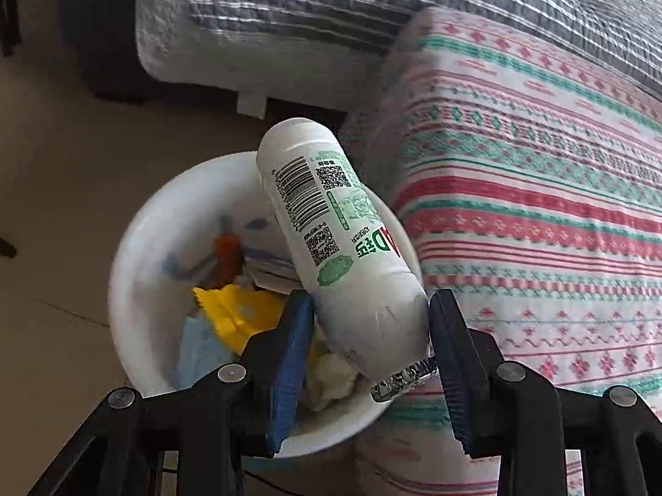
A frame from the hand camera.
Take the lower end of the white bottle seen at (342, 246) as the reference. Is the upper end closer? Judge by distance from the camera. no
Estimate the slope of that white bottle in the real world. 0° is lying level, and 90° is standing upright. 5 degrees
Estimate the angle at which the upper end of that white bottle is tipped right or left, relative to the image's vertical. left by 24 degrees
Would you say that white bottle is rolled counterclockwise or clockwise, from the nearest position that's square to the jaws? counterclockwise
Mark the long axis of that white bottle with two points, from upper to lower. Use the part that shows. (288, 119) and (400, 371)
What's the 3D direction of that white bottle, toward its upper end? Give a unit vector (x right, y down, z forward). x=-0.39, y=-0.89, z=0.22
